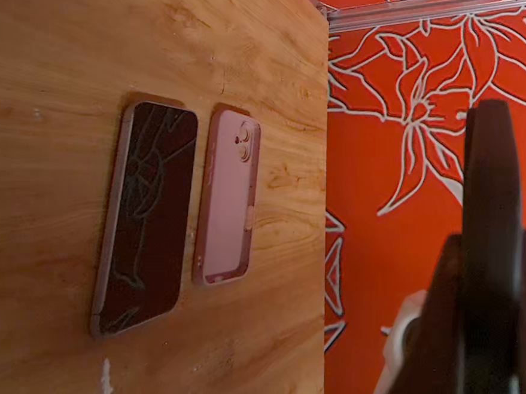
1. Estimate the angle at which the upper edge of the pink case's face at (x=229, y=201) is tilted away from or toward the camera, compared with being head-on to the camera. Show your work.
Normal (right, down, forward): x=0.87, y=-0.03, z=-0.49
Result: 3° away from the camera
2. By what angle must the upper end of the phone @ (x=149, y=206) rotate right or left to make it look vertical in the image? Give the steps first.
Ends: upper (x=165, y=101); lower (x=130, y=330)
Result: turn it 9° left
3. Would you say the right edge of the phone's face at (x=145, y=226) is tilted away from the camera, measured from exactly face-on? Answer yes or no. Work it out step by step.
Normal (right, down, forward): x=0.87, y=-0.05, z=-0.49
Result: yes
